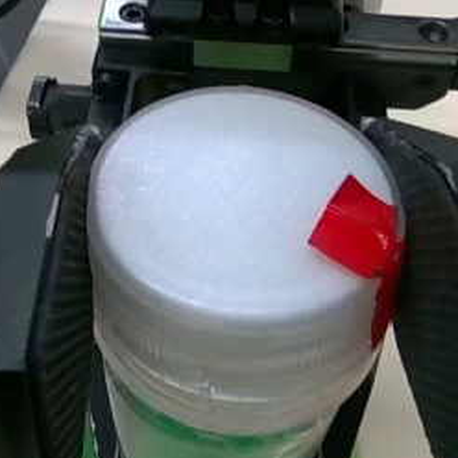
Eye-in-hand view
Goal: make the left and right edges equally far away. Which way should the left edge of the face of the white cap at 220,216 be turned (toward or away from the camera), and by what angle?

turn it 2° away from the camera

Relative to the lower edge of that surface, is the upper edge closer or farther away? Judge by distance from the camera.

farther away

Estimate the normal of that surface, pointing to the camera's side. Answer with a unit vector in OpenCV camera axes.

[0.04, -0.59, -0.80]

